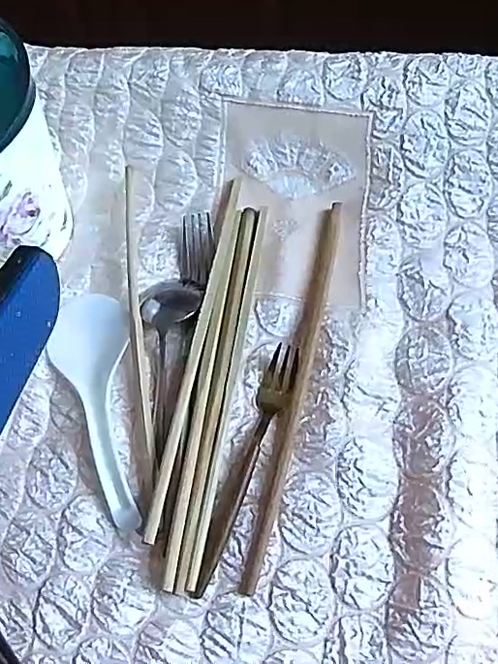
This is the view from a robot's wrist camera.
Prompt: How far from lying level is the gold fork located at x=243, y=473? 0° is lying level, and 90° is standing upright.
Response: 2°

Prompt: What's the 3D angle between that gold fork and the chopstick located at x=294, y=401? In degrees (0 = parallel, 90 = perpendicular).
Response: 6°

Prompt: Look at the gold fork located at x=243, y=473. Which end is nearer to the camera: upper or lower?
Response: the lower end

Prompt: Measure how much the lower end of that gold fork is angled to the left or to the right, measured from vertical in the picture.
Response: to the left by 21°

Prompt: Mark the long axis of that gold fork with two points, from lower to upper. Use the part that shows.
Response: x=194, y=596 and x=290, y=346

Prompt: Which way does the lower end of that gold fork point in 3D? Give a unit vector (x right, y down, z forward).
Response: [-0.33, 0.85, -0.40]

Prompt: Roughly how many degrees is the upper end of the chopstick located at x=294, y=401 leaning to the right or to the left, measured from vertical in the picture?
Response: to the right by 13°

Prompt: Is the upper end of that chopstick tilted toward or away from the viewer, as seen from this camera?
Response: away from the viewer

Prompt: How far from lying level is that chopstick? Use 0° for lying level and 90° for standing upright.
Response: 1°

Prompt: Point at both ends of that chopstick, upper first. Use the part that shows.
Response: x=336, y=202 and x=246, y=595

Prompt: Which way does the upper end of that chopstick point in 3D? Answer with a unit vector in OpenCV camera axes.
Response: [0.24, -0.88, 0.41]

